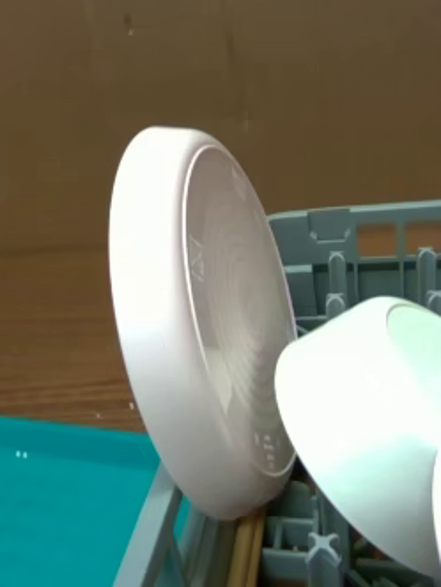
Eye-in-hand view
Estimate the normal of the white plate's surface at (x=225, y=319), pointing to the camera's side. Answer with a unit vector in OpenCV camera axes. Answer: [0.92, -0.20, -0.33]
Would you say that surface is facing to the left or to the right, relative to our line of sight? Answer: Right
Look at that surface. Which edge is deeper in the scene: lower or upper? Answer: Upper
